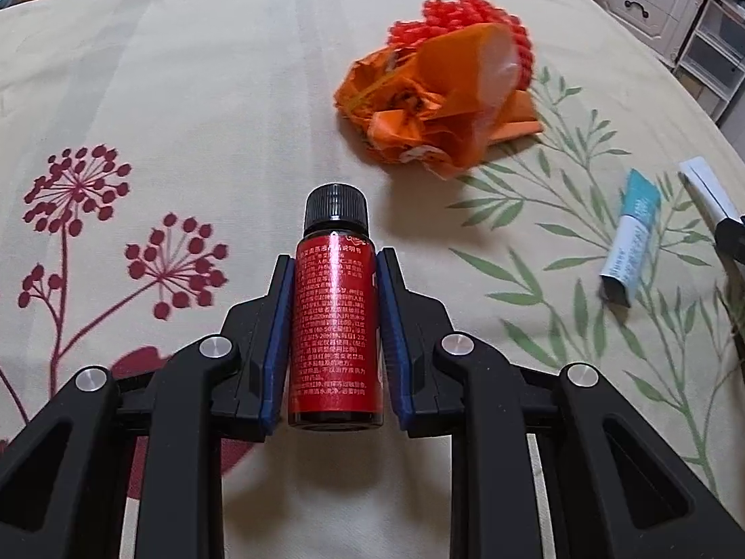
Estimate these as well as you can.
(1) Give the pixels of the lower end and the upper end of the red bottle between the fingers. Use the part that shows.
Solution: (336, 430) and (334, 183)
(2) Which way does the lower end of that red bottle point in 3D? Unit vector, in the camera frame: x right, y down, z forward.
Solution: (0.05, 0.91, -0.42)
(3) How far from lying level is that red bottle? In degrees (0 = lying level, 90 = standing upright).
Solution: 2 degrees
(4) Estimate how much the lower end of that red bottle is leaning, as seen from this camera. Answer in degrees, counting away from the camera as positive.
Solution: -23
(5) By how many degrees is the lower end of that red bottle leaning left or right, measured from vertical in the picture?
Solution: 0 degrees
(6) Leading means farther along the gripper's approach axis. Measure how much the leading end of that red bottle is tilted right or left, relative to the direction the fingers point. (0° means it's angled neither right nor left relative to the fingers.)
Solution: 0 degrees
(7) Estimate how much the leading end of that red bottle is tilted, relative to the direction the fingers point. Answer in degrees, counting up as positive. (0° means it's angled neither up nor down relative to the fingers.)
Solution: 34
